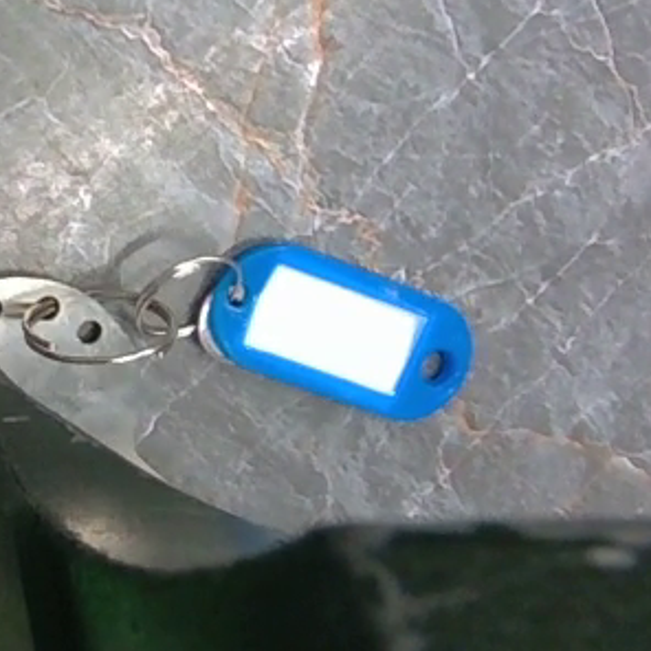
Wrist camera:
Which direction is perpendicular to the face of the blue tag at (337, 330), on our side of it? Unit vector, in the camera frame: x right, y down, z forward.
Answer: (0.52, 0.29, -0.80)
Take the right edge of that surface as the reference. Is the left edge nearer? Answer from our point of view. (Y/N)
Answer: Y
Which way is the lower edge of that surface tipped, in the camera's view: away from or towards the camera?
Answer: away
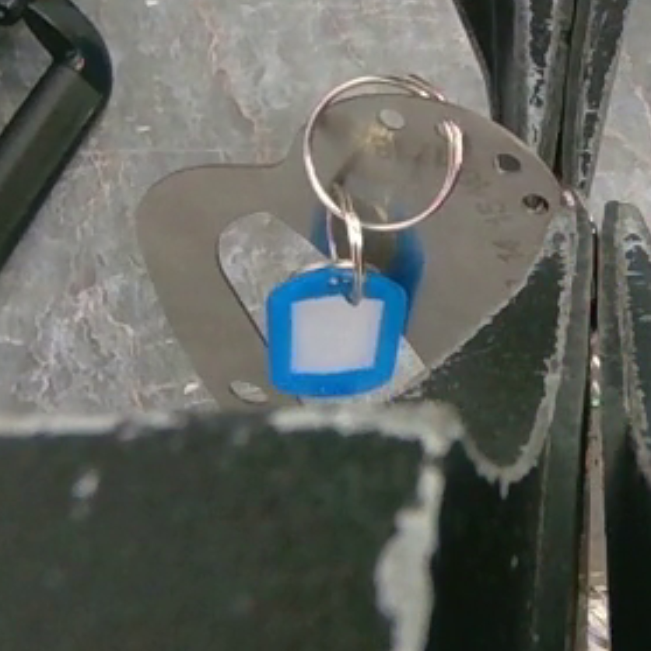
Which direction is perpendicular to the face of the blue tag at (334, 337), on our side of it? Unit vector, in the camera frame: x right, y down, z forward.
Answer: (-0.07, 0.74, -0.67)
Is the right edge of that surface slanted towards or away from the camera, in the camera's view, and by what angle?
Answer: 5 deg towards
